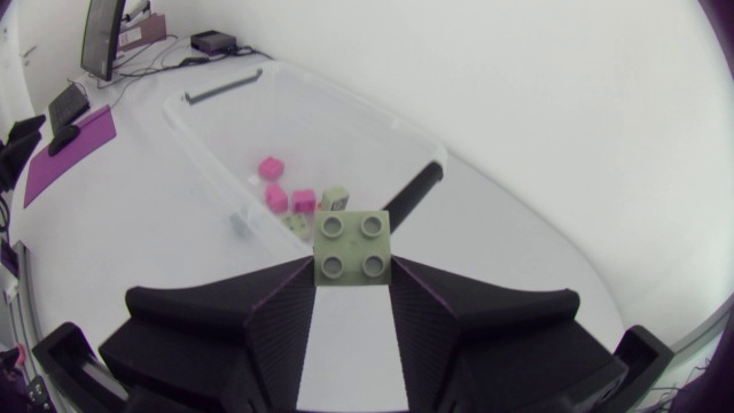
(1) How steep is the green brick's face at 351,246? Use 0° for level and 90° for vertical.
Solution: 30 degrees.
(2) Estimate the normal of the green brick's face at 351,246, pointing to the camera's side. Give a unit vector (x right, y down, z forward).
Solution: x=0.05, y=-0.20, z=-0.98
